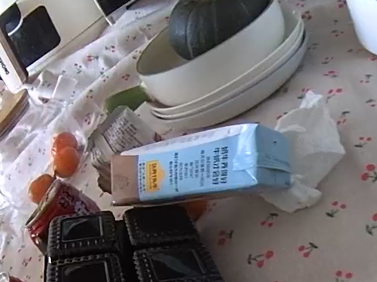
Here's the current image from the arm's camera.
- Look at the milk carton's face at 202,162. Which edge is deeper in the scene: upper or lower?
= Upper.
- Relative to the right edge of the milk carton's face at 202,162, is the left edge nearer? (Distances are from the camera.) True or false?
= False.
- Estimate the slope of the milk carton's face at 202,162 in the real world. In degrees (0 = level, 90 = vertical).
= 39 deg.
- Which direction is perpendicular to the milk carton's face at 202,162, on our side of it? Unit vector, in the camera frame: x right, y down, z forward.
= (-0.55, -0.19, -0.81)
